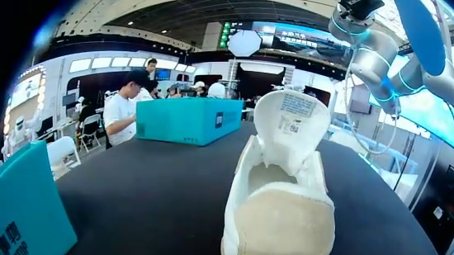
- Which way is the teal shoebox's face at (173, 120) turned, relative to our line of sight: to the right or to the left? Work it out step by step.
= Normal (right, down, forward): (-0.36, 0.16, -0.92)
Result: Left.
